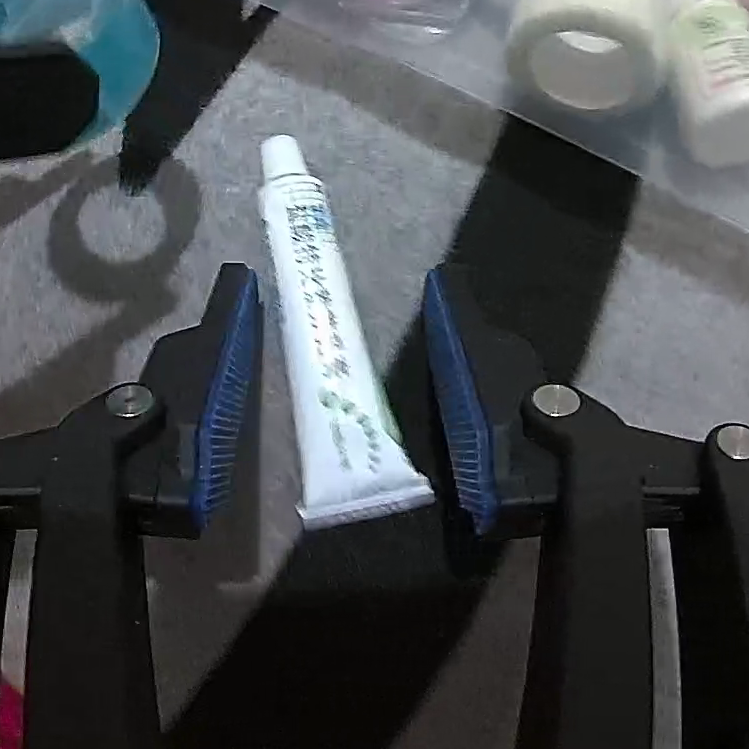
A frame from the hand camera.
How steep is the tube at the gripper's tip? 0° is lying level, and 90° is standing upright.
9°
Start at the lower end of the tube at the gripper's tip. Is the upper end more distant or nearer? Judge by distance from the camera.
More distant
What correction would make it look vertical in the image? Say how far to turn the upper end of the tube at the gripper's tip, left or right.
Turn it 13° right
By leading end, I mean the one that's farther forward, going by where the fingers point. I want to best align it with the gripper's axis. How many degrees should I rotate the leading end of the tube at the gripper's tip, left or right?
Turn it 14° right
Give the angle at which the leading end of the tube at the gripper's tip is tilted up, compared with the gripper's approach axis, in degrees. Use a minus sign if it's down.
29
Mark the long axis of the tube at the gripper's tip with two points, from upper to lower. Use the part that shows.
(277, 136) and (368, 519)
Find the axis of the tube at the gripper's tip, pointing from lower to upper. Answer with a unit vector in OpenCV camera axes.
x=-0.25, y=-0.89, z=0.39
